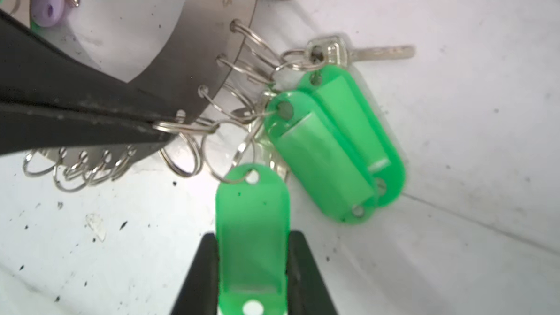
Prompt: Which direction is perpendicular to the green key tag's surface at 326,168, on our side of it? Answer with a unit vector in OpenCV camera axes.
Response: x=-0.19, y=0.39, z=-0.90

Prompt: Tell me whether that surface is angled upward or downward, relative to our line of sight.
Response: Down

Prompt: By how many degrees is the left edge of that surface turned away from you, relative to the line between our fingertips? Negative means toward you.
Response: 16

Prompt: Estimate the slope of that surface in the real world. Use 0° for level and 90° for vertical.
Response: 12 degrees

